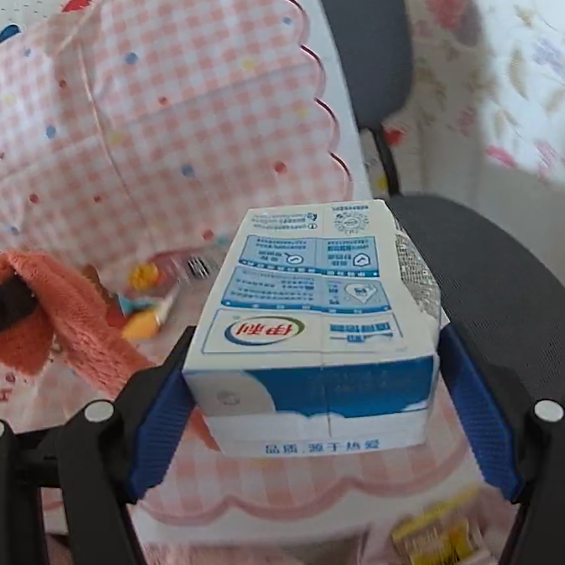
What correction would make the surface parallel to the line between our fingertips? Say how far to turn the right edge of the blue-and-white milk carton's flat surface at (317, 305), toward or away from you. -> turn it away from me by 2 deg
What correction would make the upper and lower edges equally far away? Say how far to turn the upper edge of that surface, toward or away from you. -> turn it toward me by 54 deg
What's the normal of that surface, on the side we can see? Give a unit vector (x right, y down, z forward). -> (-0.08, -0.84, -0.54)
